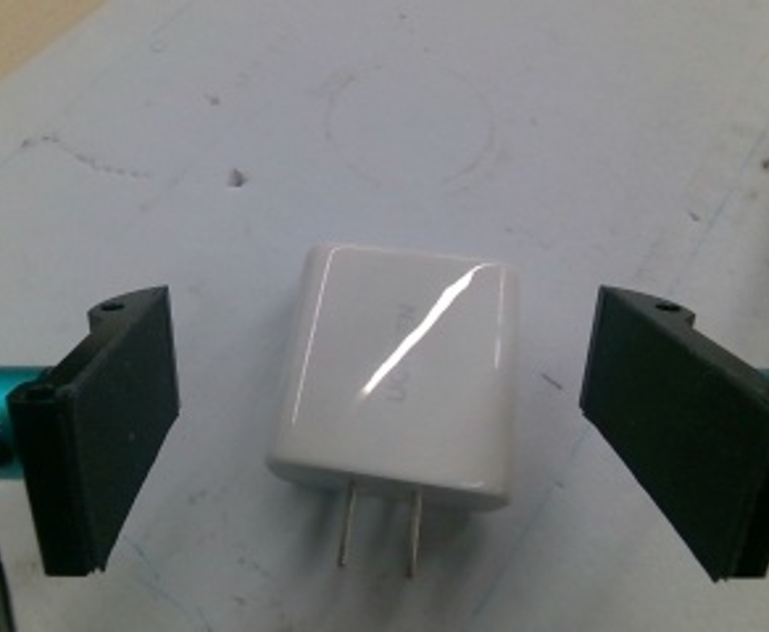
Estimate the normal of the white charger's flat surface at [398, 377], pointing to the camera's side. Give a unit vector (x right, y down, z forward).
[0.06, -0.42, -0.91]
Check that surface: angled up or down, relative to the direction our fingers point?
up
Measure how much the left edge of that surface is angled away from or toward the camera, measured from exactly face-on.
toward by 5°
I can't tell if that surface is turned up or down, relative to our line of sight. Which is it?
up
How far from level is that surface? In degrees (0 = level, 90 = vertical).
1°
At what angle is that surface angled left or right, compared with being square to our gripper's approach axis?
left by 2°
